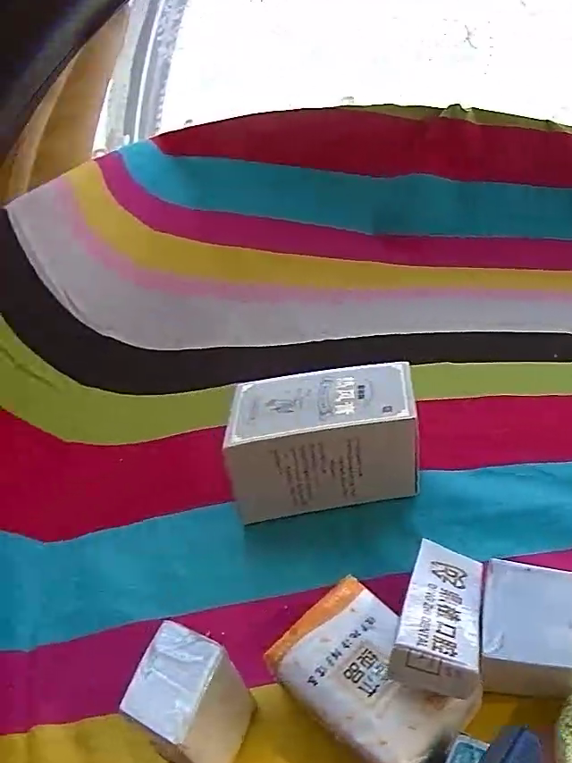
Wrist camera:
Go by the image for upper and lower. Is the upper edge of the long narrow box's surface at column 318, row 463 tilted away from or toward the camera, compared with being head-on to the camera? Toward the camera
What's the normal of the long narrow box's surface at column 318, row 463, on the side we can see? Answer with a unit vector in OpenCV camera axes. (-0.06, 0.51, -0.86)
